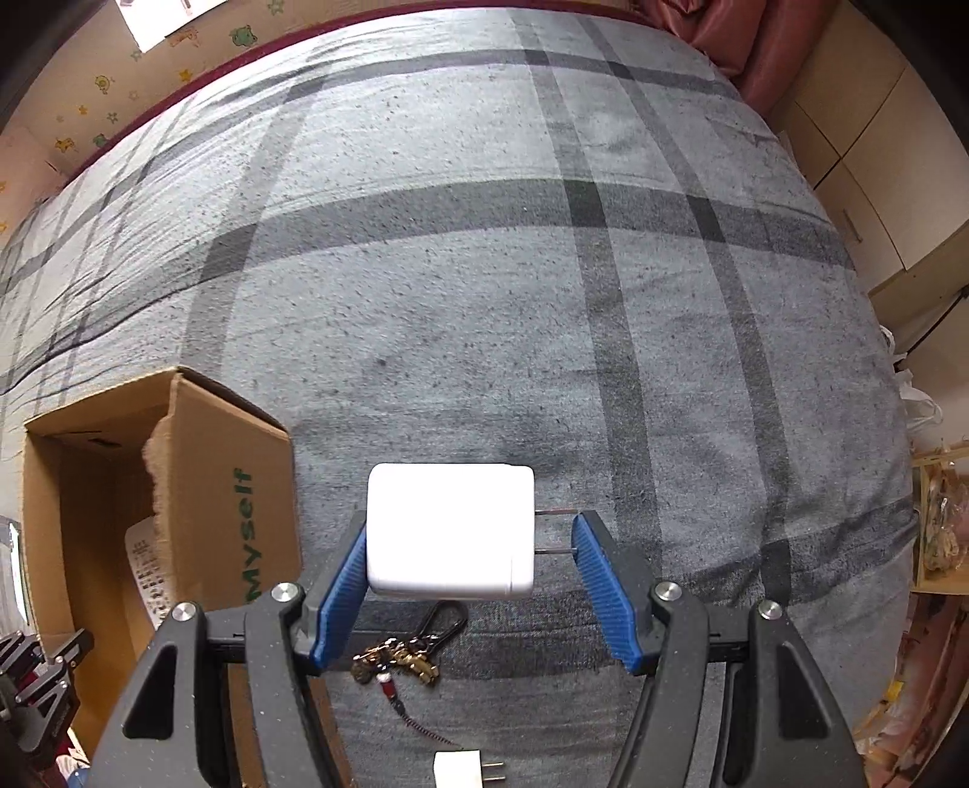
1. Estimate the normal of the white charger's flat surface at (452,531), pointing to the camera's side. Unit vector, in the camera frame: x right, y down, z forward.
(-0.02, -0.29, -0.96)
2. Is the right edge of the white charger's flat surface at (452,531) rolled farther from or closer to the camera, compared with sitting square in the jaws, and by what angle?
closer by 2 degrees
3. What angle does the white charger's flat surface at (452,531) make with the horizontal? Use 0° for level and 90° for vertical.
1 degree
